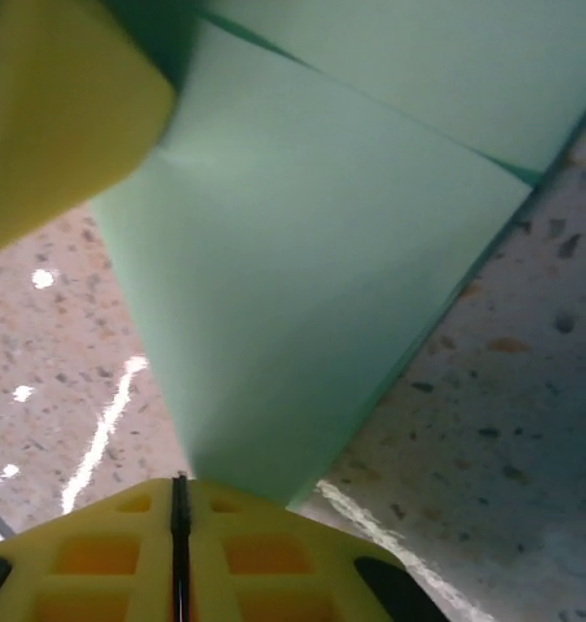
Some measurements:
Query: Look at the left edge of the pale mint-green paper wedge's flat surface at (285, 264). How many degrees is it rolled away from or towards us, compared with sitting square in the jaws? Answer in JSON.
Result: {"direction": "away", "degrees": 35}
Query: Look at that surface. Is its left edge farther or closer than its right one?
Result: Farther.
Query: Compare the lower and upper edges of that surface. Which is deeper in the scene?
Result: The lower edge.
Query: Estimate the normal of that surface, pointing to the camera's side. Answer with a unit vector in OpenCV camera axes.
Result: (-0.40, 0.32, -0.86)
